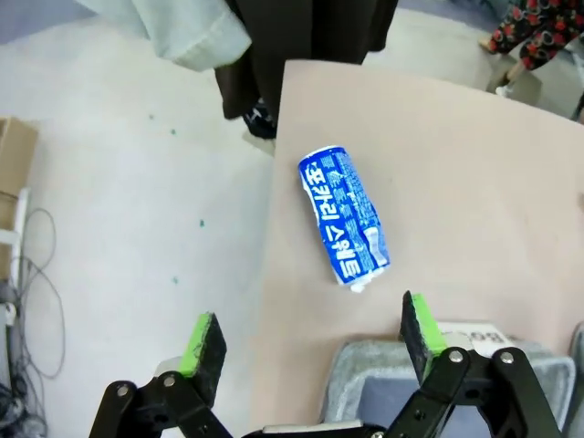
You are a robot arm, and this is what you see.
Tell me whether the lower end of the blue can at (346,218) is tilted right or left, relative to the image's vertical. Right.
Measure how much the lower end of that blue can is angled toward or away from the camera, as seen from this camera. 3 degrees toward.
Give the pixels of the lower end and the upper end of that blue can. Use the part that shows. (370,287) and (320,148)
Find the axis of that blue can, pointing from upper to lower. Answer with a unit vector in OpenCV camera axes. (0.33, 0.94, -0.10)
